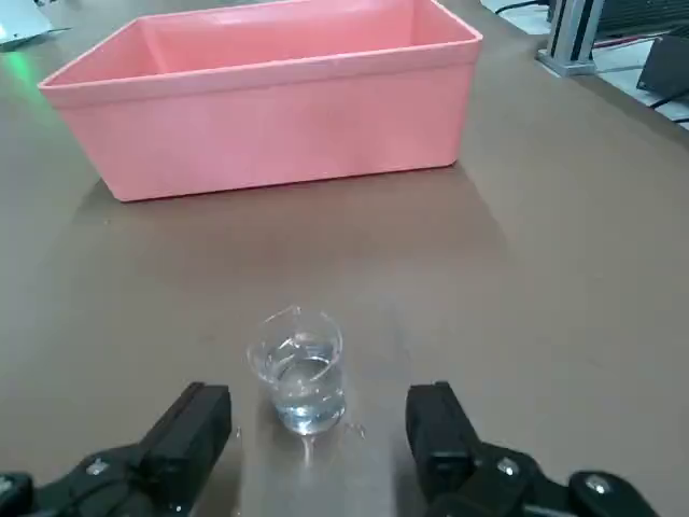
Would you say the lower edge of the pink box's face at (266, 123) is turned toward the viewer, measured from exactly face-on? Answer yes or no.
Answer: No
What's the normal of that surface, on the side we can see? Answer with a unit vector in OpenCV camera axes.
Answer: [0.09, 0.71, -0.70]
